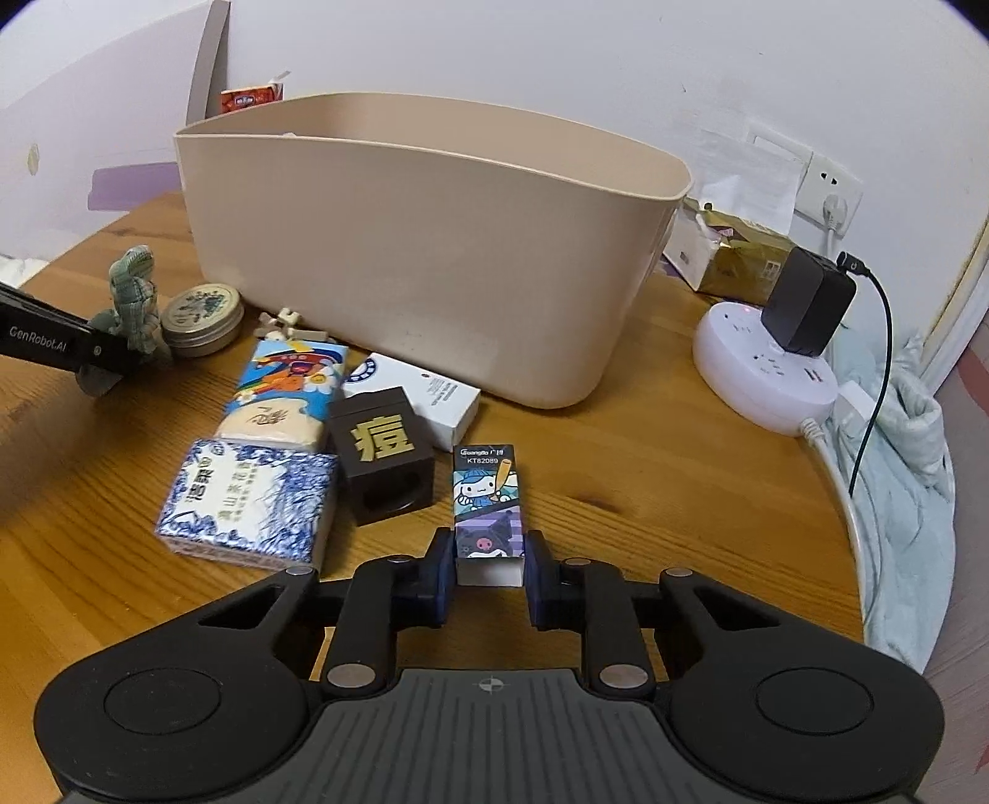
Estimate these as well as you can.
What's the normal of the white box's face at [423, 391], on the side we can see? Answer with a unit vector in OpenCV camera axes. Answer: (0.14, -0.73, -0.67)
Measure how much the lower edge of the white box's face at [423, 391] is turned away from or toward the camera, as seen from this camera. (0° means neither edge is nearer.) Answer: Toward the camera by 48 deg.
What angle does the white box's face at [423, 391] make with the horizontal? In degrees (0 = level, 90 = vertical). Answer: 1 deg.
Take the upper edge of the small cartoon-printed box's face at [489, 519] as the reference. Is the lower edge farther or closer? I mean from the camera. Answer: Closer.
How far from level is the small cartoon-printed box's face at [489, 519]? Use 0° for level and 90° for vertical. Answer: 6 deg.
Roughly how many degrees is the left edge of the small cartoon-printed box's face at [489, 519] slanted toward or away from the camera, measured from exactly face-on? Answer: Toward the camera by 3 deg.
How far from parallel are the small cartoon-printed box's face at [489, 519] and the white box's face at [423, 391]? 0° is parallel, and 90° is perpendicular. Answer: 5 deg.
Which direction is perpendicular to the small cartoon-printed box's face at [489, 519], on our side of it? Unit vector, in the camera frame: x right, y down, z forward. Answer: (0.06, -0.76, -0.64)
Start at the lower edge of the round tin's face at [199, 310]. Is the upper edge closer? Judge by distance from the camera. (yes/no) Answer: No.
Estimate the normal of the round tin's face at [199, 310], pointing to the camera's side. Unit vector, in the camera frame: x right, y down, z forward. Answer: (0.17, -0.70, -0.70)
